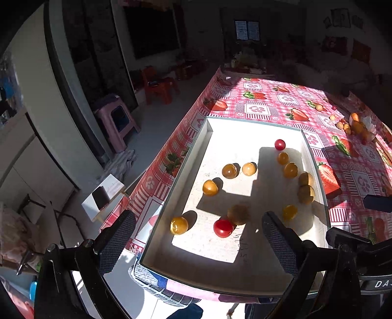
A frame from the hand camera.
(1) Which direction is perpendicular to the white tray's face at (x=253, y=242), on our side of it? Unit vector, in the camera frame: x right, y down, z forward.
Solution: (-0.12, -0.72, -0.68)
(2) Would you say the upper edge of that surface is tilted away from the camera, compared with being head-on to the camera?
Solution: Yes
